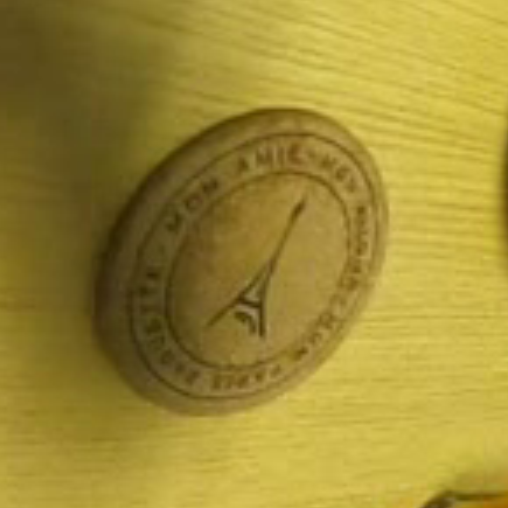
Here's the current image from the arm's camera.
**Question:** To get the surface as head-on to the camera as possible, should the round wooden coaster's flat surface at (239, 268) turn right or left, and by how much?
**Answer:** turn it 41 degrees left

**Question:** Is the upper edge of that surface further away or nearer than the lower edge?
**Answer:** nearer

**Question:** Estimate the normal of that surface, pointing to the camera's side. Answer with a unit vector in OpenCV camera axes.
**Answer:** (0.62, 0.36, -0.69)

